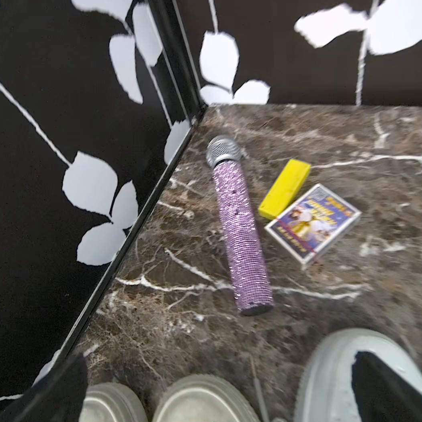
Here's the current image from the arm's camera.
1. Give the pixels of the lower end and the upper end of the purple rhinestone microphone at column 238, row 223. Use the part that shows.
column 256, row 314 and column 220, row 135
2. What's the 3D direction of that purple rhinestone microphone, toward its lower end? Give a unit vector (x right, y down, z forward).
[0.12, 0.80, -0.59]
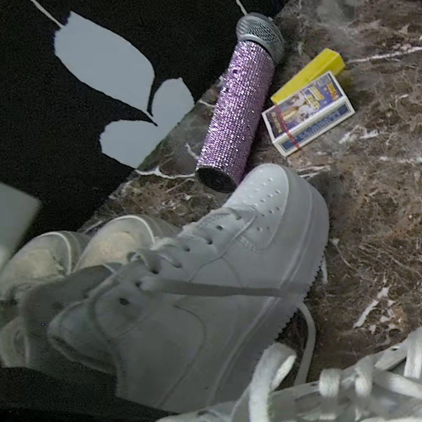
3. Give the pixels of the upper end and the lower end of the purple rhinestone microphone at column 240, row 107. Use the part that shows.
column 267, row 17 and column 215, row 190
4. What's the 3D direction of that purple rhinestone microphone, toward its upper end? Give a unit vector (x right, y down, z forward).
[0.27, -0.79, 0.54]
